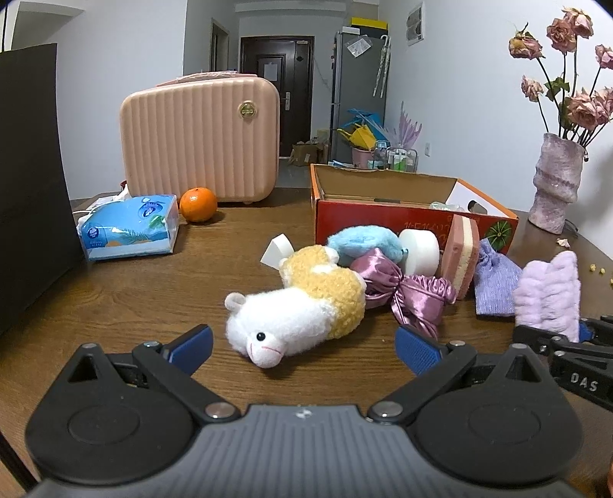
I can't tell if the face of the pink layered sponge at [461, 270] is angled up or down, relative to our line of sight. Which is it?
Down.
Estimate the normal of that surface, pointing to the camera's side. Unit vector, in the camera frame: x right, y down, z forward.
(-0.40, 0.40, -0.82)
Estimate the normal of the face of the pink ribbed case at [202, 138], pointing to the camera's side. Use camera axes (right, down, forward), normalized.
(0.05, 0.48, -0.88)
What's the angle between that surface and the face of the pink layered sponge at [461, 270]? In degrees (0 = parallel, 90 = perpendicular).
26°.
